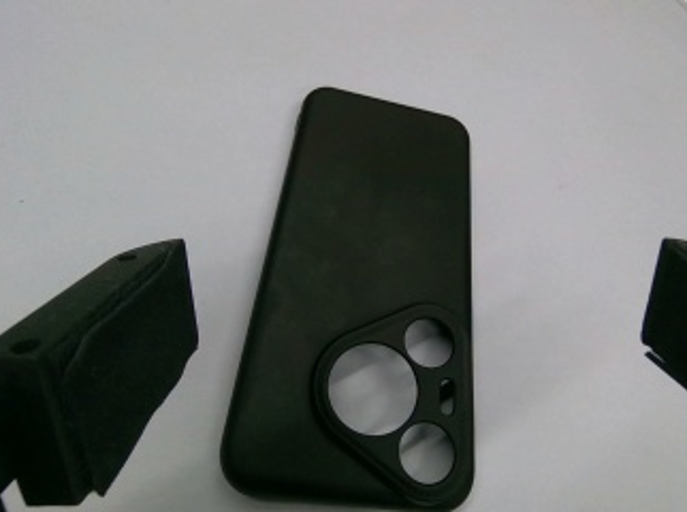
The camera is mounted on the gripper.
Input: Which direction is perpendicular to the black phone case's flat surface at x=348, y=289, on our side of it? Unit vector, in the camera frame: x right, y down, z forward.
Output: [0.14, -0.47, -0.87]
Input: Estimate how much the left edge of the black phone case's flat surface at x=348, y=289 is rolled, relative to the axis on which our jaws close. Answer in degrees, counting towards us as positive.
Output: 13
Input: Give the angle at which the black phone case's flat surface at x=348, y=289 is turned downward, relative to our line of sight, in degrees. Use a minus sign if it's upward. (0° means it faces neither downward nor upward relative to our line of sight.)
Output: -25
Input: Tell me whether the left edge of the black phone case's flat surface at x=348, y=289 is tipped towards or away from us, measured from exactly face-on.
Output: Towards us.
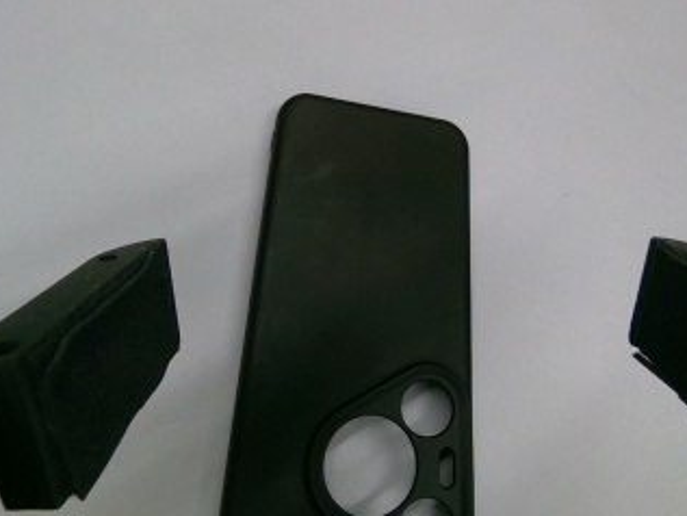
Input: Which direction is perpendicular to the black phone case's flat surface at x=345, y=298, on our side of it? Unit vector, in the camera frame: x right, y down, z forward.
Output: [0.17, -0.30, -0.94]
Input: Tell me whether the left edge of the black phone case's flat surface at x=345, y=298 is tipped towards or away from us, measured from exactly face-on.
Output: Towards us.
